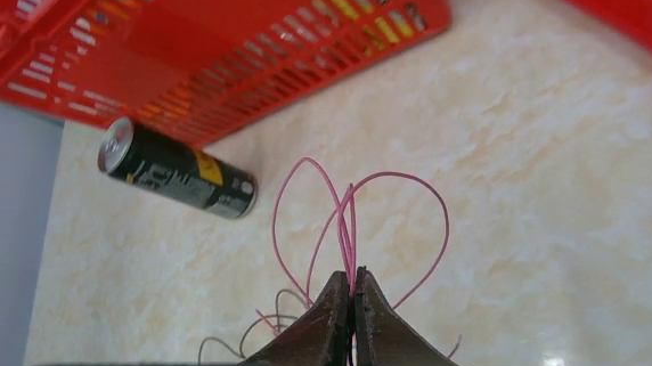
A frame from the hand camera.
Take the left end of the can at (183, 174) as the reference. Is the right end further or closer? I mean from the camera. Further.
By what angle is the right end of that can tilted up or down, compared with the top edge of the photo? 22 deg down.
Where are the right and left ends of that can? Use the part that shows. (254, 203) and (102, 141)
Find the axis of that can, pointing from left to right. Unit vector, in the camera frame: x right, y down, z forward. x=0.64, y=0.34, z=0.69
